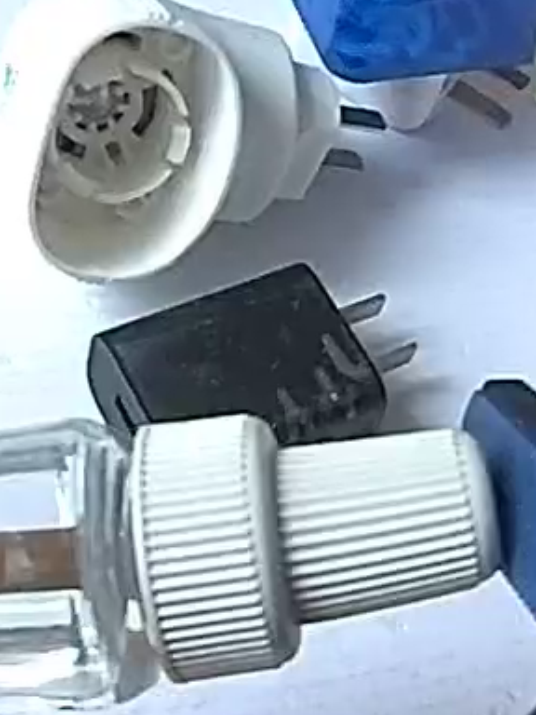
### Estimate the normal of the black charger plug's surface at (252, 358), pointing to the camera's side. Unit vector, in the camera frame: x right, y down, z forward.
[0.19, -0.54, -0.82]

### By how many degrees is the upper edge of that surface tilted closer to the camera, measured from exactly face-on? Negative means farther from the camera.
-33

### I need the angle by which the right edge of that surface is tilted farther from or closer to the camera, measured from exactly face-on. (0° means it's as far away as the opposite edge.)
farther from the camera by 12 degrees

